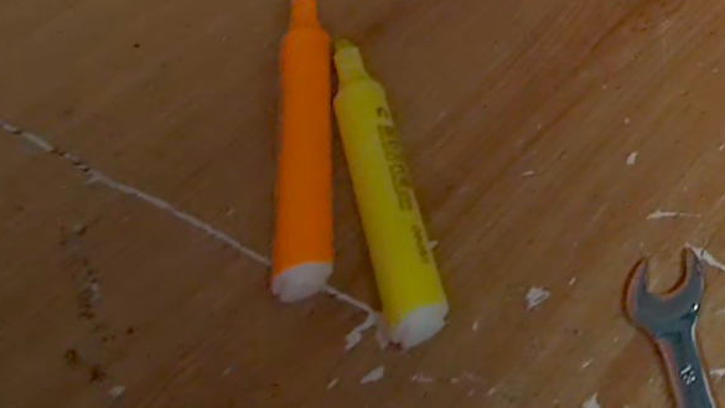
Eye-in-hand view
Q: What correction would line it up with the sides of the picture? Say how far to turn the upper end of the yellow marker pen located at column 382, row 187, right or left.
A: Turn it right by 15 deg
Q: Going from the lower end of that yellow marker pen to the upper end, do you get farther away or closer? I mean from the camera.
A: Farther away
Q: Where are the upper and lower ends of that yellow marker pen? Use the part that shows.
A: column 342, row 39 and column 424, row 341
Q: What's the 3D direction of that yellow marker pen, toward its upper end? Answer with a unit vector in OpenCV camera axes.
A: (-0.28, -0.80, 0.52)
